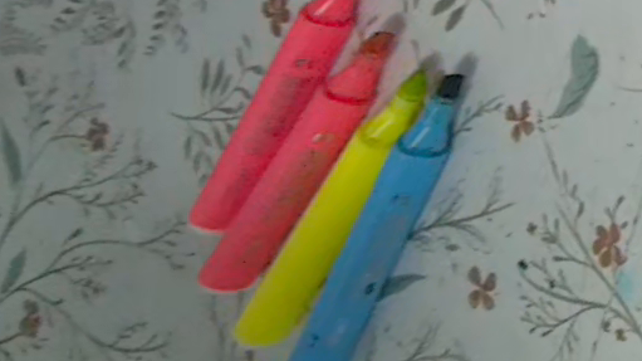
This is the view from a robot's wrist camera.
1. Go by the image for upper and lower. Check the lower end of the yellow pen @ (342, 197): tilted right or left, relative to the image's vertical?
Left
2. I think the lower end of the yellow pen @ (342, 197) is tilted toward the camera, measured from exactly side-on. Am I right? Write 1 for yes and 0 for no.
0
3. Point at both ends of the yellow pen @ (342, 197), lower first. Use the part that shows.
(253, 347) and (419, 68)
